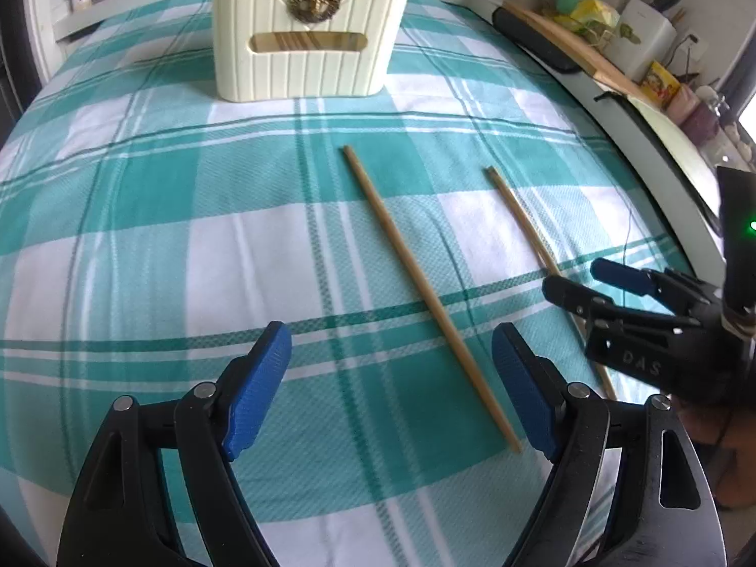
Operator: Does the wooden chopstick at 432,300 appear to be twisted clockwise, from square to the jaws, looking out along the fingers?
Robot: No.
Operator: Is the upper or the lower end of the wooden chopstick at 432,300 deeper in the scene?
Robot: Upper.
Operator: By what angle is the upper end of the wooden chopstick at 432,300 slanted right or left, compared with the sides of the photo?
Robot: 30° left.
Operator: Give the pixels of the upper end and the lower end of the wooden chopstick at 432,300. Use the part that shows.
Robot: 342,147 and 518,452
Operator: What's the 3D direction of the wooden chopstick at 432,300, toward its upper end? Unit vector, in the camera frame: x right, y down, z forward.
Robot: x=-0.44, y=-0.85, z=0.30
